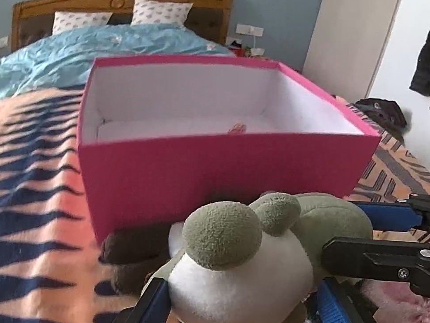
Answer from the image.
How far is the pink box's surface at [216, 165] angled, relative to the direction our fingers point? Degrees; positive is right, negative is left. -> 27
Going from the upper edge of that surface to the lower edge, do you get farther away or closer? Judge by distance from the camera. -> farther away
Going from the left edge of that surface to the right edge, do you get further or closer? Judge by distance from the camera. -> further
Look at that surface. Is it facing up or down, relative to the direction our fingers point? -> down
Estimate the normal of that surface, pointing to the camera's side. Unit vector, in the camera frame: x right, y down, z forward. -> x=0.31, y=0.57, z=-0.76
